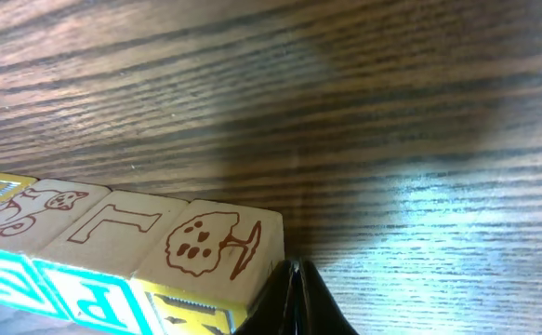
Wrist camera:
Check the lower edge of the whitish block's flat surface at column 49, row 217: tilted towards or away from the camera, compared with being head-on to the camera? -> towards
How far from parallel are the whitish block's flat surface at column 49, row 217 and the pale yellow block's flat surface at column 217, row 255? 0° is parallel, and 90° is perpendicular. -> 1°
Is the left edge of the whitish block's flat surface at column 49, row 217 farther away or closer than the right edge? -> farther away
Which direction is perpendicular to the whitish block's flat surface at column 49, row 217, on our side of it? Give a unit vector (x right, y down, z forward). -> (-0.09, -0.79, -0.60)
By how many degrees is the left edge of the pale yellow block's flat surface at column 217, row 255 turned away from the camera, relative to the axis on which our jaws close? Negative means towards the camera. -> 1
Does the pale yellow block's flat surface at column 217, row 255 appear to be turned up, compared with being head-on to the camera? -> yes
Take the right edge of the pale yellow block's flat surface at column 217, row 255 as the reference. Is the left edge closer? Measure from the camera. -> no
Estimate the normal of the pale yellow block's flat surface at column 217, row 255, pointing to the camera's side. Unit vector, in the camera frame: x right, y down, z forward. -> (-0.07, -0.80, -0.60)
